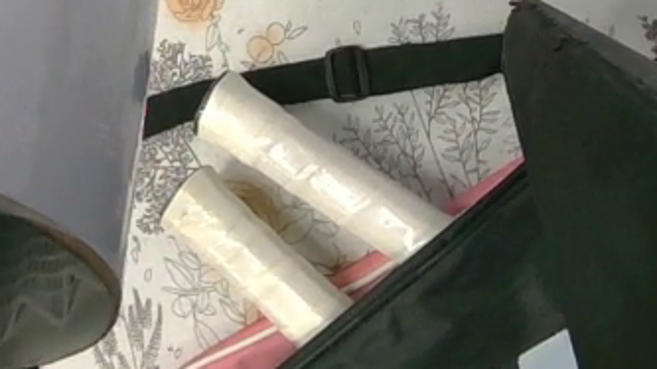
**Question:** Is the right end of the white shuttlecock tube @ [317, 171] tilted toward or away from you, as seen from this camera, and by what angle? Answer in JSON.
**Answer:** {"direction": "toward", "degrees": 6}

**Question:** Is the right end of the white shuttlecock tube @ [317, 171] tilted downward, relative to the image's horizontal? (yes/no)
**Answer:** Yes

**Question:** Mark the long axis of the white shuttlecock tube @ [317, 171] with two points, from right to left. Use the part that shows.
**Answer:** [432, 249] and [208, 97]

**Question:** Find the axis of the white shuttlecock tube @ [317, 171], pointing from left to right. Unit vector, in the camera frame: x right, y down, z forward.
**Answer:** [0.84, 0.54, -0.09]

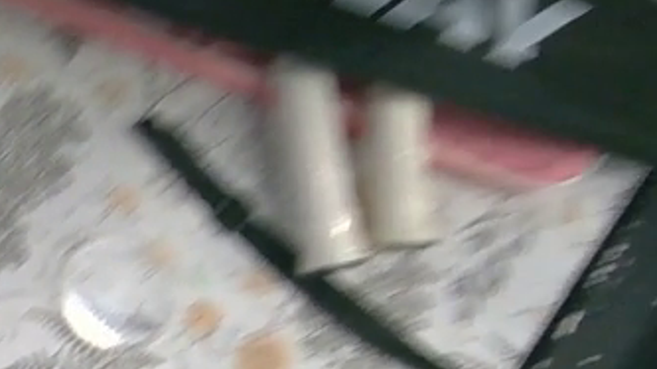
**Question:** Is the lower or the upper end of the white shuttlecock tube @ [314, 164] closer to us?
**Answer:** Lower

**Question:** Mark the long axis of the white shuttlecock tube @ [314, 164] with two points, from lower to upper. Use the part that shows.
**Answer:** [330, 269] and [297, 57]

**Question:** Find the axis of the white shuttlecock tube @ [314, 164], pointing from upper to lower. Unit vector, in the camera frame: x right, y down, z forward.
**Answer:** [0.16, 0.97, -0.20]

